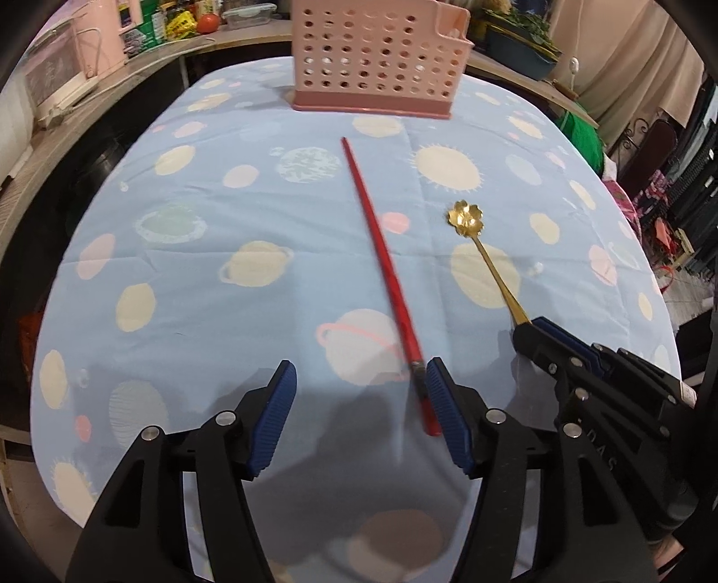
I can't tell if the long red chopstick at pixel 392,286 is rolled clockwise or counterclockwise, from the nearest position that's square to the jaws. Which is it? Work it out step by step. Ends: upper 343,137; lower 434,436
Axis, lower to upper (right, down, forward): (-0.21, -0.88, 0.43)
Fingers: (-0.01, -0.27, 0.96)
Result: CCW
